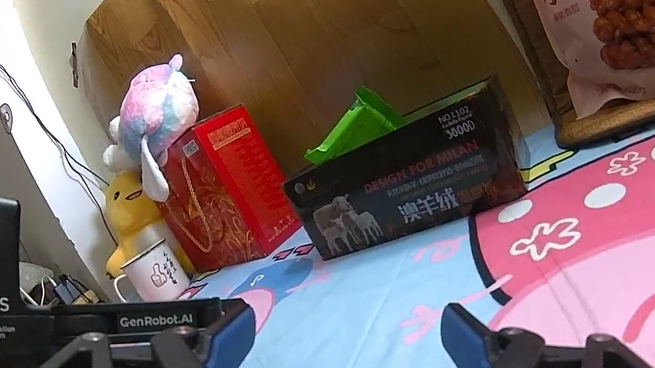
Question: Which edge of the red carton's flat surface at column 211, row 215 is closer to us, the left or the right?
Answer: Right

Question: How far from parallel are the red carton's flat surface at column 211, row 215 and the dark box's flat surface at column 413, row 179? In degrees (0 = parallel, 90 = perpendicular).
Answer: 6°

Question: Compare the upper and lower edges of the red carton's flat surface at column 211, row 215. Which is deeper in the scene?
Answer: Lower

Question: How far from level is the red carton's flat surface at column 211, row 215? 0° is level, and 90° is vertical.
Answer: 88°

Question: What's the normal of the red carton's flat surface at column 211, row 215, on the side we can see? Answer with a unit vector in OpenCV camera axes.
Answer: x=-0.48, y=0.38, z=-0.79

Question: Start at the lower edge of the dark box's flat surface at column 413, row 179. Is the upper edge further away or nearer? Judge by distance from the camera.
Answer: Nearer

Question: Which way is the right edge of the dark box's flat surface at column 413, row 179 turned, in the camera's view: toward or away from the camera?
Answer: Toward

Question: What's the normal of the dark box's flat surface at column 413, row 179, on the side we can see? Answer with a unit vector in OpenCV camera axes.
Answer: x=-0.41, y=0.34, z=-0.85

